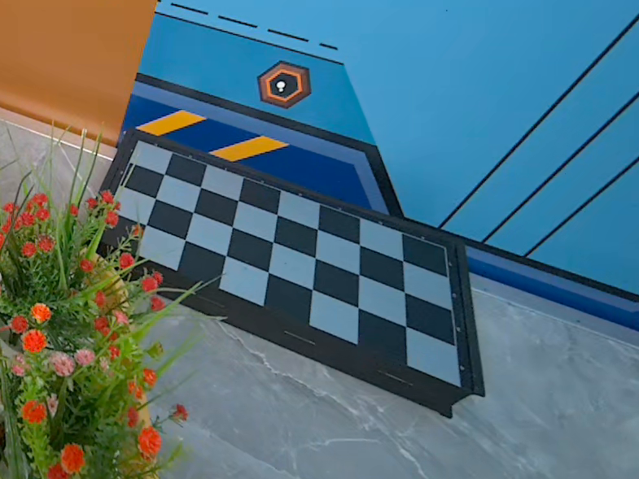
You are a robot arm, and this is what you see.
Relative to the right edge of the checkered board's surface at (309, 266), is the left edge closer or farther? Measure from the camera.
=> Closer
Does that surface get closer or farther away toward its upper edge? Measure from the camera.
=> Farther away
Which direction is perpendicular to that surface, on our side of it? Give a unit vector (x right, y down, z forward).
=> (0.43, -0.65, -0.63)
